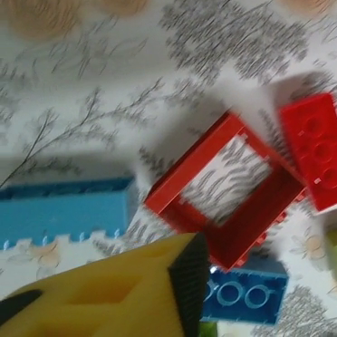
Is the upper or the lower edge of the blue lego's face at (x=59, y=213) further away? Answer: The lower edge.
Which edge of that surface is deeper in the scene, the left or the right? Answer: The left edge.
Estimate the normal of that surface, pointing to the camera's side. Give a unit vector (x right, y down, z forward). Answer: (-0.09, 0.28, -0.96)
